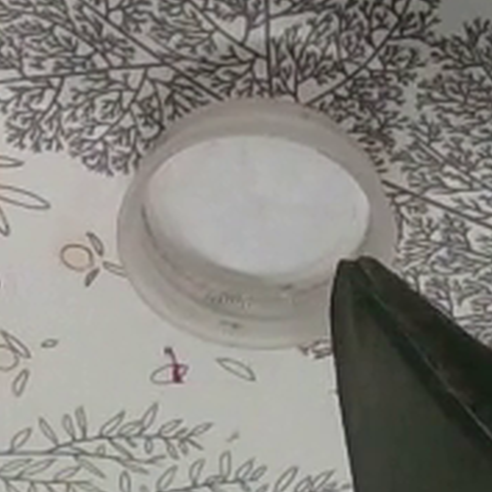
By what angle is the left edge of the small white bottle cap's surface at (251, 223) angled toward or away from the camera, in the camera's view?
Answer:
away from the camera by 4 degrees
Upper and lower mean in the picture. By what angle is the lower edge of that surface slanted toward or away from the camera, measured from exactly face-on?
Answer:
away from the camera by 36 degrees
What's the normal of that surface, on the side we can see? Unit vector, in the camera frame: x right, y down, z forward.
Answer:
(-0.06, 0.61, -0.79)
